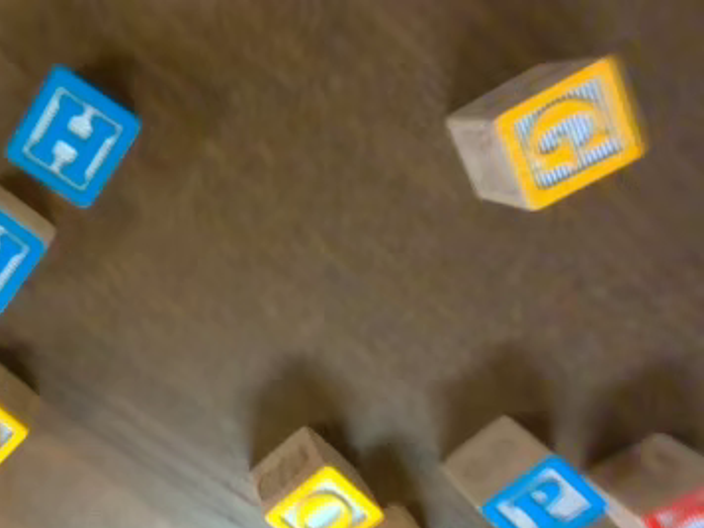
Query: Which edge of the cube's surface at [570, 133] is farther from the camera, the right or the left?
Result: the right edge
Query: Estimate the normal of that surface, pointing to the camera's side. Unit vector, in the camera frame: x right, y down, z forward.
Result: [0.30, 0.23, -0.93]
